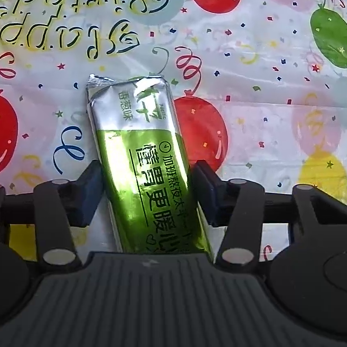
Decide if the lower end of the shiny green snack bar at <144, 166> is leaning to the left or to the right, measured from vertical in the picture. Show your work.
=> Ends: lower <163, 261>; upper <127, 70>
Result: Right
